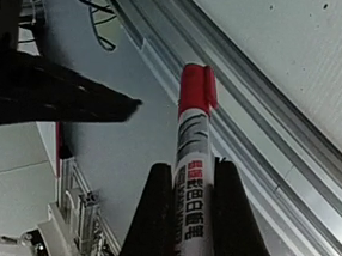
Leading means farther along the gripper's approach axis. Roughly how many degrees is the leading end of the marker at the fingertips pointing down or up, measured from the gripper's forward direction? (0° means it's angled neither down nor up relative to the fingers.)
Down by 20°

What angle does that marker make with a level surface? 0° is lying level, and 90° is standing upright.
36°

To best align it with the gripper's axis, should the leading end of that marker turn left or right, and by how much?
0°

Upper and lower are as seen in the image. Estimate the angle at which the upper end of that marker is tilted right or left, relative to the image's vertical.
Right by 1°

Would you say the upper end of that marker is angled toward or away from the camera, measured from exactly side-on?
Away

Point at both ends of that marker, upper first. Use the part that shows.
x=196, y=64 and x=191, y=255

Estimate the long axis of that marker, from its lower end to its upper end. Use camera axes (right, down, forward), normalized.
[0.07, -0.47, 0.88]

